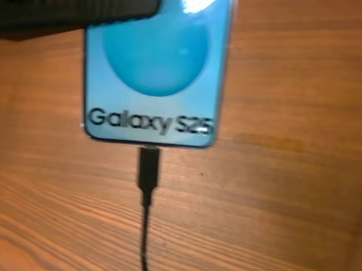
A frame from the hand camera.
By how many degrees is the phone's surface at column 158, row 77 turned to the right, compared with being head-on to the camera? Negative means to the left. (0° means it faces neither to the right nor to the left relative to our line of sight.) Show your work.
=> Normal (right, down, forward): x=0.07, y=0.14, z=-0.99
Result: 0
